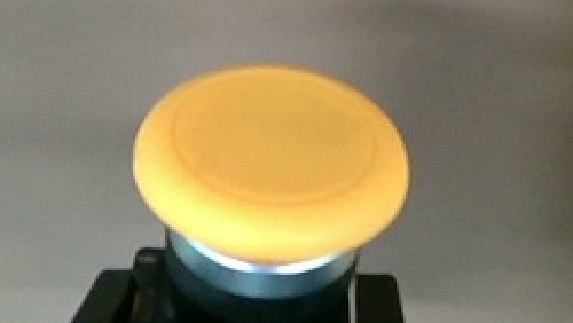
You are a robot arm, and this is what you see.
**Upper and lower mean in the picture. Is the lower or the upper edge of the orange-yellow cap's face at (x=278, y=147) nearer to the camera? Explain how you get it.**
Normal (right, down, forward): (0.01, -0.68, -0.73)
Result: the lower edge

